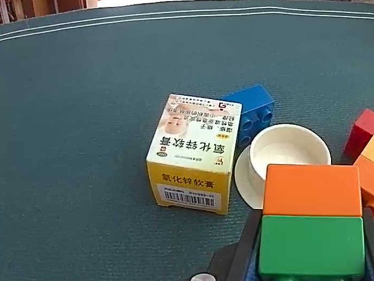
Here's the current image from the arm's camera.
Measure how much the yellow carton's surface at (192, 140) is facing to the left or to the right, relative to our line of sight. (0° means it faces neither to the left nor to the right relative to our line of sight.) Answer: 3° left.
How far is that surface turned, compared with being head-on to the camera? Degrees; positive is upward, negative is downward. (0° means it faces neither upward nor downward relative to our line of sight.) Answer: 39
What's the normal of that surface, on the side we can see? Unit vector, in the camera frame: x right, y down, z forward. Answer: (-0.06, -0.62, -0.78)
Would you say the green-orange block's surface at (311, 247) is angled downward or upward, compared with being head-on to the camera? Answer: Up.
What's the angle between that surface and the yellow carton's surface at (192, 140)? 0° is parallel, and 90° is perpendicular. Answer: 13°.
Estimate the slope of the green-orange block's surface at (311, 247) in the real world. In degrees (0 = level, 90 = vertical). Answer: 12°.
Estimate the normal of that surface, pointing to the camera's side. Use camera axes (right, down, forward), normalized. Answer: (-0.27, -0.60, -0.75)
